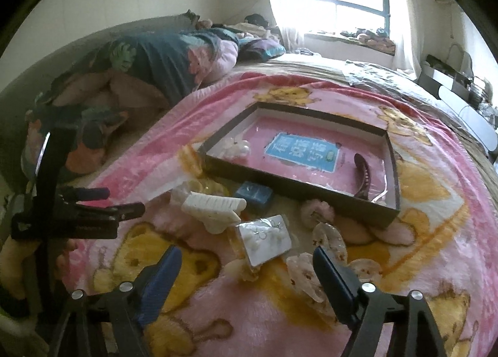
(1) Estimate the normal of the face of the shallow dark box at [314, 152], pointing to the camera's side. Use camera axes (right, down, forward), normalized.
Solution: [-0.09, -0.73, -0.68]
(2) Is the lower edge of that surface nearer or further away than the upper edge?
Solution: nearer
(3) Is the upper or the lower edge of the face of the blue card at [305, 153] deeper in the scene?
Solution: upper
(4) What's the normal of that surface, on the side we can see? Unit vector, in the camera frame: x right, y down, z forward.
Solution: [-0.11, -0.70, -0.70]
